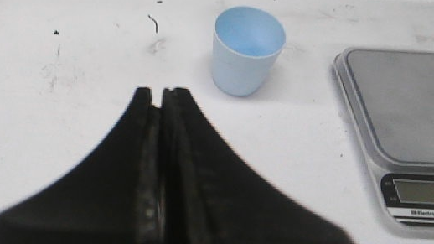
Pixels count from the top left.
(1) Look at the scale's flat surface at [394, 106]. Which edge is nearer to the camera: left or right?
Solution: The left edge
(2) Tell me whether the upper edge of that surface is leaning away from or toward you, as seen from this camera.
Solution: Away from me
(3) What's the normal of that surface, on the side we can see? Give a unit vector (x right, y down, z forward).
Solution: x=0.13, y=-0.51, z=-0.85
